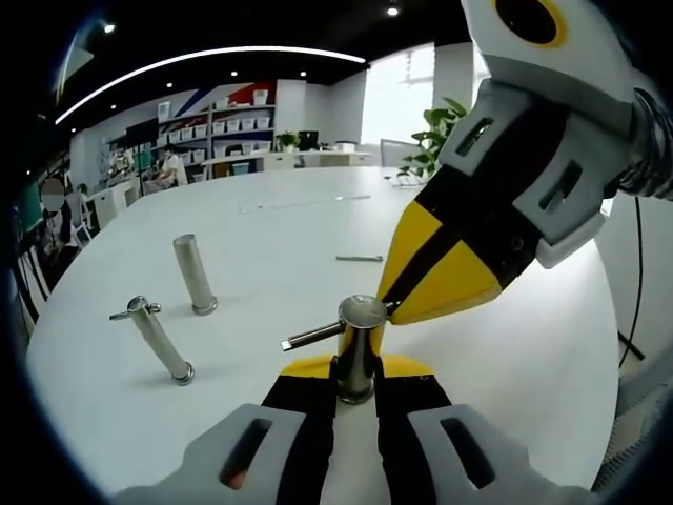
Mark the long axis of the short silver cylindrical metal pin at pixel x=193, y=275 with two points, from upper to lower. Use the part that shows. x=182, y=235 and x=208, y=314
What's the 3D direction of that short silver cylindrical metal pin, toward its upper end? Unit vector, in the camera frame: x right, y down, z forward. (0.02, -0.89, -0.46)
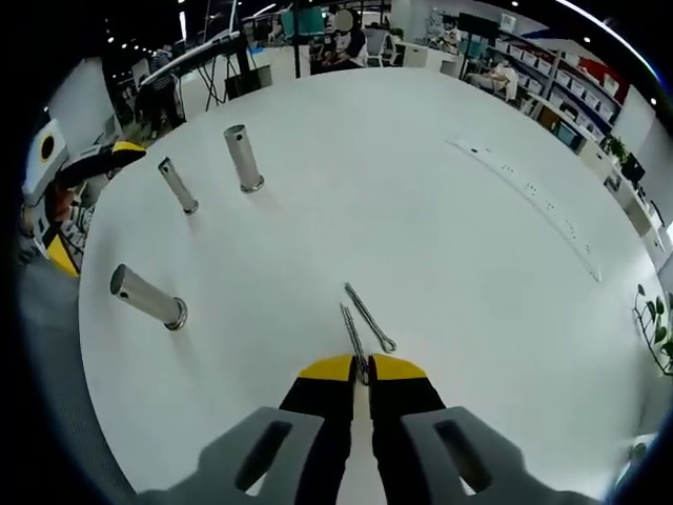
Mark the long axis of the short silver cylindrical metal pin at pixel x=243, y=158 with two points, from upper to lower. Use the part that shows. x=232, y=126 and x=255, y=191
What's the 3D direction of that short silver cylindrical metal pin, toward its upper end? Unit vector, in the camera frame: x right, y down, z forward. (-0.05, -0.53, -0.85)
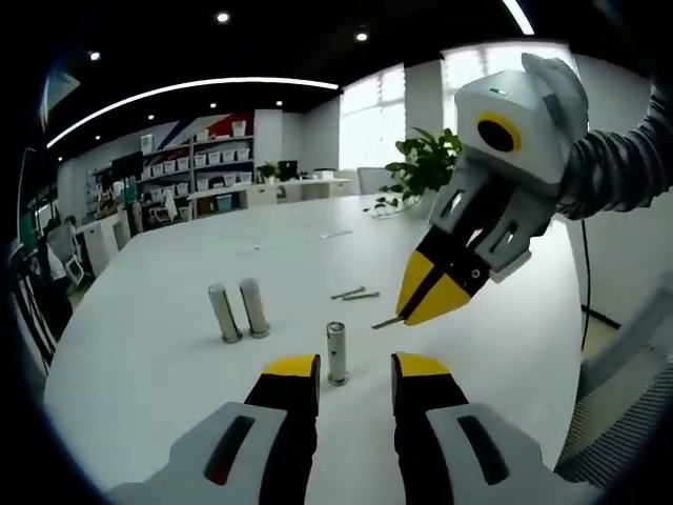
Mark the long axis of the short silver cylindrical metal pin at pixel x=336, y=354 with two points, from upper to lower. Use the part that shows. x=336, y=322 and x=337, y=385
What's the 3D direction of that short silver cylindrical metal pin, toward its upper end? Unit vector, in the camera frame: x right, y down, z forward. (0.00, -0.94, -0.34)
